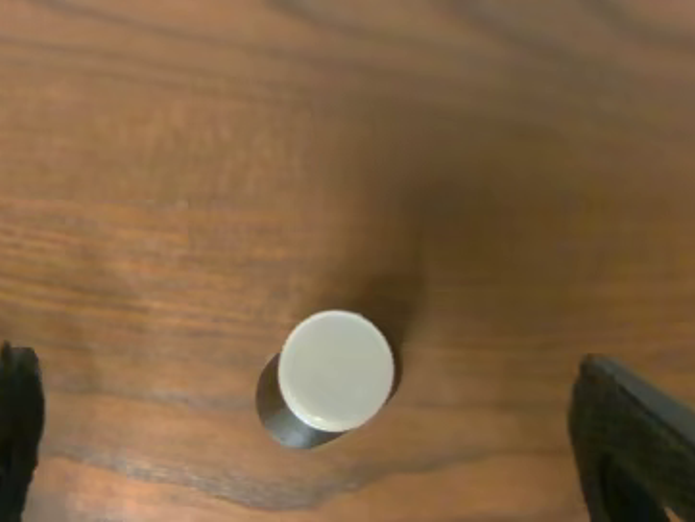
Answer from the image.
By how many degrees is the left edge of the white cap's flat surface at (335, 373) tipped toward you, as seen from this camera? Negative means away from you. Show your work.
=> Normal (right, down, forward): [0.12, -0.23, -0.96]
Result: 6
